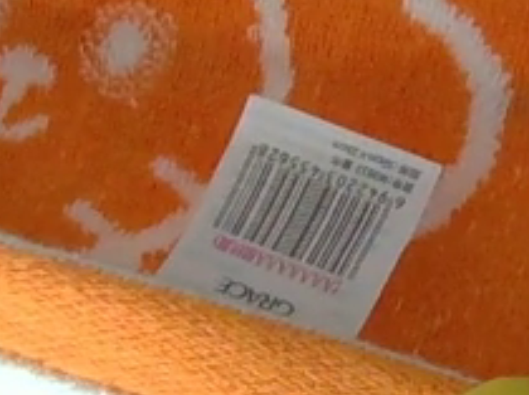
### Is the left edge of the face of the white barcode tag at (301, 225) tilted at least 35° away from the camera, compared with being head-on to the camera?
No

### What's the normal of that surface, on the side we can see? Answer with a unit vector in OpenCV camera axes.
x=-0.42, y=-0.04, z=-0.91

